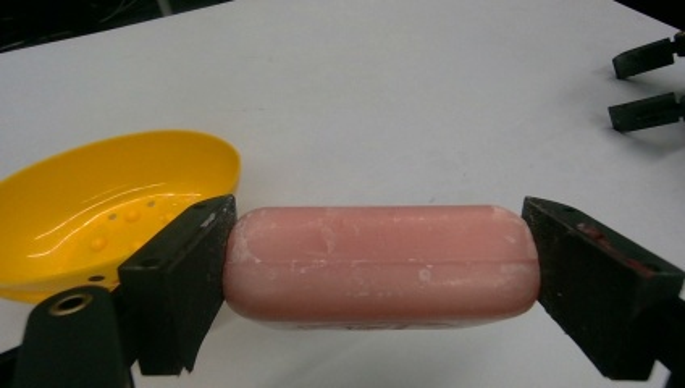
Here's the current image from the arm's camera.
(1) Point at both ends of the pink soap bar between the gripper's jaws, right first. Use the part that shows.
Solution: [538, 269] and [224, 266]
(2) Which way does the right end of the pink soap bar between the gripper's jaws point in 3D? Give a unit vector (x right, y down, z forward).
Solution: (1.00, 0.01, 0.01)
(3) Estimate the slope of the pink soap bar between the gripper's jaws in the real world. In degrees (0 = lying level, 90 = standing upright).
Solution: 2°.
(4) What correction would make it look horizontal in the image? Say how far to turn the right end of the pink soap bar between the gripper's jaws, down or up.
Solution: 0°.
